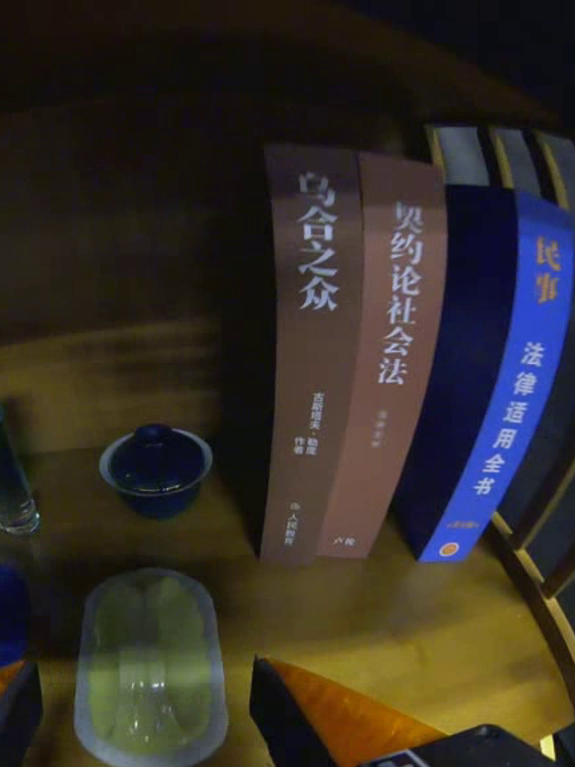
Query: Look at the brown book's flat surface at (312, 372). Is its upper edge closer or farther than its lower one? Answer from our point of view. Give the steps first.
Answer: Normal (right, down, forward): (0.16, 0.42, -0.89)
Result: closer
